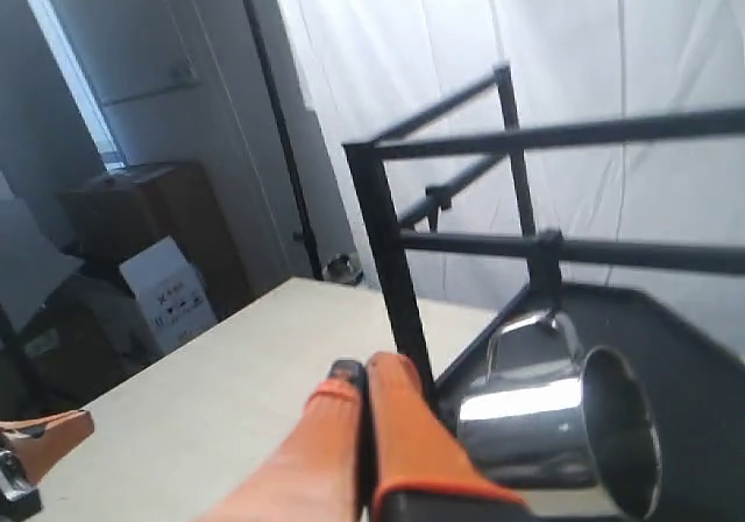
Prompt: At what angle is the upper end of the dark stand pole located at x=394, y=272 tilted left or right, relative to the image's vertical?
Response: 15 degrees left

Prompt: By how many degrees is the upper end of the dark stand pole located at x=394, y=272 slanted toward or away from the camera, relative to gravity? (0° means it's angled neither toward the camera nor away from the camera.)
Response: 0 degrees

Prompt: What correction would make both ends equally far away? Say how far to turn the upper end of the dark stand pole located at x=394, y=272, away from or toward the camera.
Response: Turn it 24 degrees away from the camera

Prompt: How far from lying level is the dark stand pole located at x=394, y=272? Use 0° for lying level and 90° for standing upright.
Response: 89 degrees

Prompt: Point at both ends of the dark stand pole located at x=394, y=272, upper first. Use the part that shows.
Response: x=359, y=141 and x=429, y=408

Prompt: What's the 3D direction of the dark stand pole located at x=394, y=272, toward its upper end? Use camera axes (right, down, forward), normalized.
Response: (-0.25, -0.90, -0.36)

